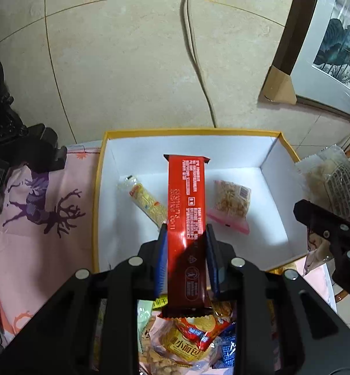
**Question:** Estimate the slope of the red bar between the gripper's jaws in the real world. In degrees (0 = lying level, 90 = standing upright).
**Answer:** 17 degrees.

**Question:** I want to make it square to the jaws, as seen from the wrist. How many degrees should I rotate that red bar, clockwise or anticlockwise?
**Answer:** Turn it 1 degree clockwise.

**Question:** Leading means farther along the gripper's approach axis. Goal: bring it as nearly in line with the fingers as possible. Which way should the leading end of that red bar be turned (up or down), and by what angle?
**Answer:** Turn it 58 degrees down.

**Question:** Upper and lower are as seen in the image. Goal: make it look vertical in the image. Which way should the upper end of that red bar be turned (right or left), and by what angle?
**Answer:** 0 degrees.

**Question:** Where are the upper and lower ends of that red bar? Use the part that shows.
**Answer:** <185, 154> and <186, 317>

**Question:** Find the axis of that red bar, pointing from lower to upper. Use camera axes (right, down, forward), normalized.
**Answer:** x=0.01, y=-0.96, z=0.28

